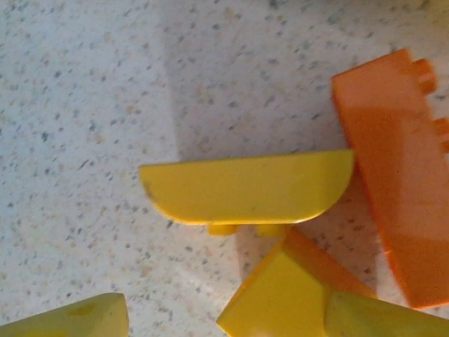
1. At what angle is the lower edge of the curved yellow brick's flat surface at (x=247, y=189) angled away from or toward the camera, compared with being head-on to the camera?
4 deg away from the camera
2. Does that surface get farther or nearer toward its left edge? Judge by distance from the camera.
Farther
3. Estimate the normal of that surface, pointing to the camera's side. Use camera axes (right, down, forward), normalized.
x=-0.30, y=0.02, z=-0.95
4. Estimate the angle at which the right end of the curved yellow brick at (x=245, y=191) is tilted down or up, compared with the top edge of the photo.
3 deg up
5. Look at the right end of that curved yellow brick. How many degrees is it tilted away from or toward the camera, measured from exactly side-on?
16 deg toward the camera
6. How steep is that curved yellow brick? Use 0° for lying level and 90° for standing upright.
0 deg
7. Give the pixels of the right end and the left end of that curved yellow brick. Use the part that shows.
(x=355, y=185) and (x=140, y=197)
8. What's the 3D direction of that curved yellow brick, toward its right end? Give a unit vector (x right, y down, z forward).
x=0.95, y=-0.08, z=-0.30
